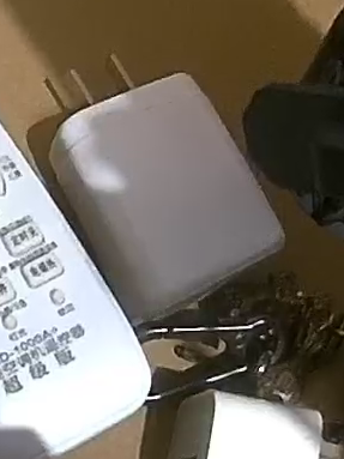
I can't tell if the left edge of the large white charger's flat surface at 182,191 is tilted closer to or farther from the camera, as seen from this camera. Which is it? Closer to the camera
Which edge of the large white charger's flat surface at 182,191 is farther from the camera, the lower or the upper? The upper edge
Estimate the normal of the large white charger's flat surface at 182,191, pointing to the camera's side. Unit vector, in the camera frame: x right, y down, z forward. (0.32, -0.30, -0.90)
